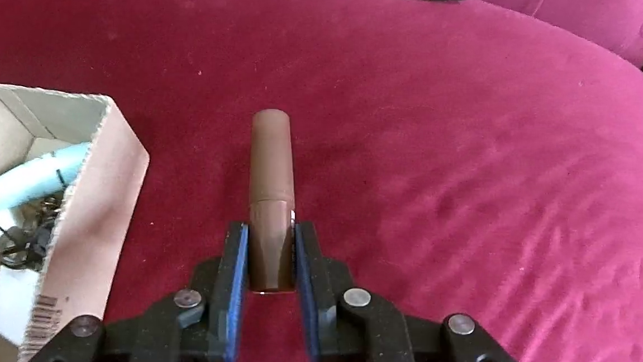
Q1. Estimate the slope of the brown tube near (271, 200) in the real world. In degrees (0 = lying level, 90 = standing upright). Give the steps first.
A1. Ends: upper (272, 109); lower (270, 292)
Axis, lower to upper (right, down, forward): x=-0.06, y=-0.89, z=0.46
Up: x=0.08, y=-0.37, z=-0.92
Result: 5 degrees.

